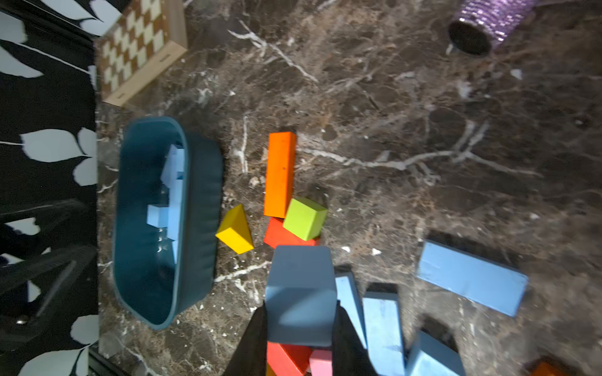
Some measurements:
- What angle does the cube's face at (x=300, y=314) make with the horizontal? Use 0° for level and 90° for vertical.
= 30 degrees
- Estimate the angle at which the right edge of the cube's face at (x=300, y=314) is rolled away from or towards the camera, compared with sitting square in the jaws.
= Towards by 2 degrees
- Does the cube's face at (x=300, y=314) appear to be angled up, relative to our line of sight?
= No
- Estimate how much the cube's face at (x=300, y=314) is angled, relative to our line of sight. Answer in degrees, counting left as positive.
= 2
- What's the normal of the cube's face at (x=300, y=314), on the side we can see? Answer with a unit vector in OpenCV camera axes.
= x=-0.03, y=0.22, z=-0.97
